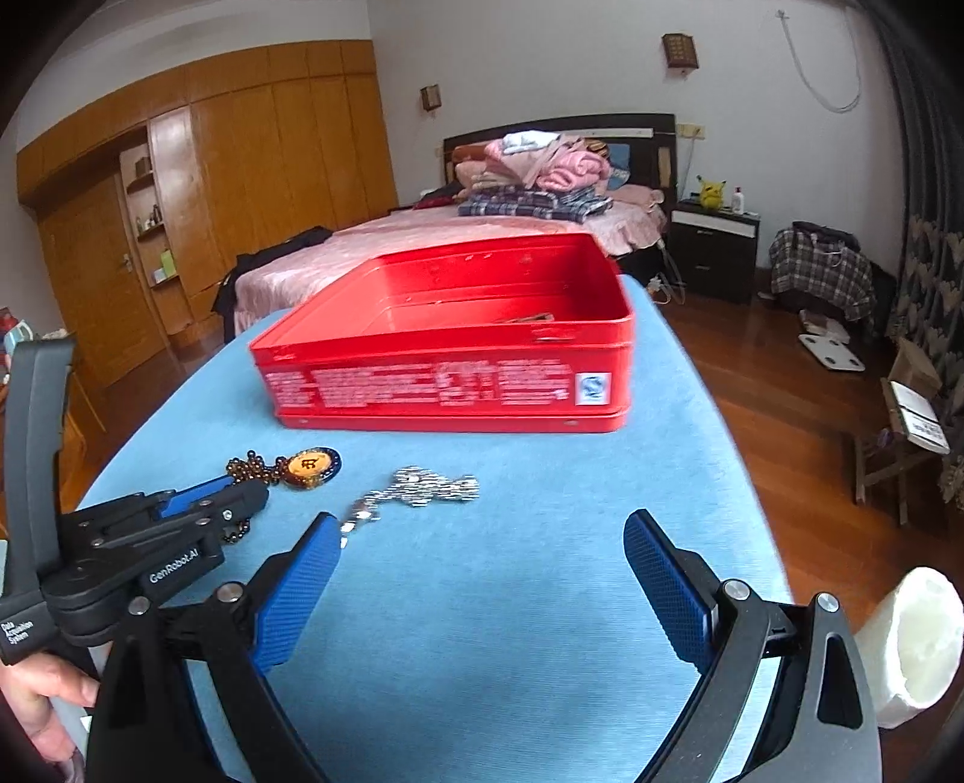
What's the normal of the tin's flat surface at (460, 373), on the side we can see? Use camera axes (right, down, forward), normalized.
[-0.17, 0.56, -0.81]
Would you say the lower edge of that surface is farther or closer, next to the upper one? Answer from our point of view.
Farther.
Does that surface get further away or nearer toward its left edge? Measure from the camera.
Further away.
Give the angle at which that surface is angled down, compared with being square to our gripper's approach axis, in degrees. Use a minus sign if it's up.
23
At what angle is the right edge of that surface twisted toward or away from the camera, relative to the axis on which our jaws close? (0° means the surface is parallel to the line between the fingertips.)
Toward by 10 deg.
